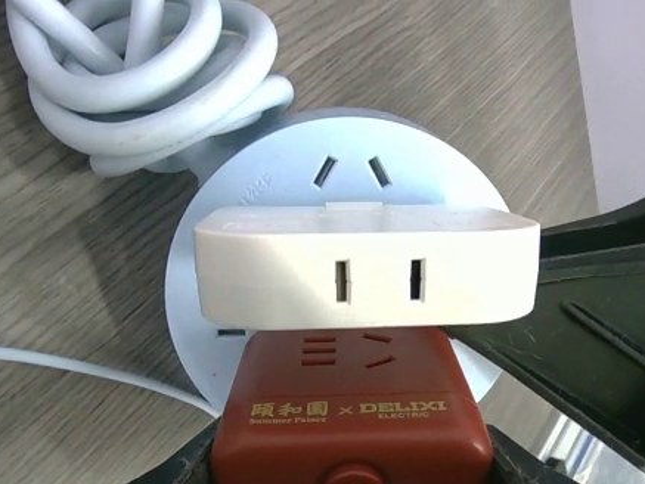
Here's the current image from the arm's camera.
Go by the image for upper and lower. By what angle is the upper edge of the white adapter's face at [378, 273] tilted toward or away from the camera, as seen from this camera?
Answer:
15° toward the camera
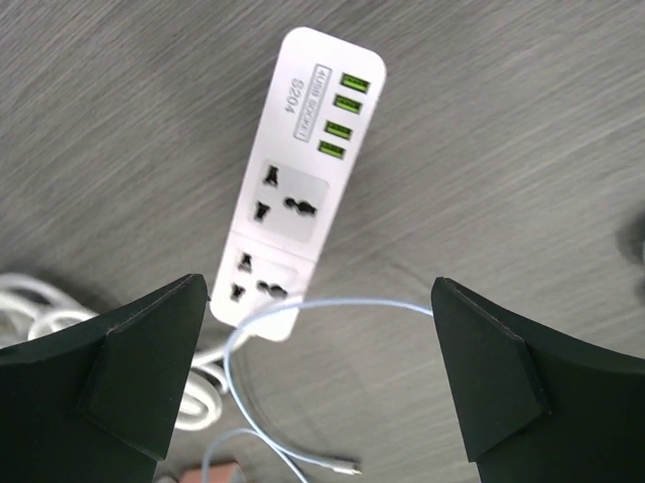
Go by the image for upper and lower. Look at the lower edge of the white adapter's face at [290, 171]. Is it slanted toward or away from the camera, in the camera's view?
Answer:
away from the camera
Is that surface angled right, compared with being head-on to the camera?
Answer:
no
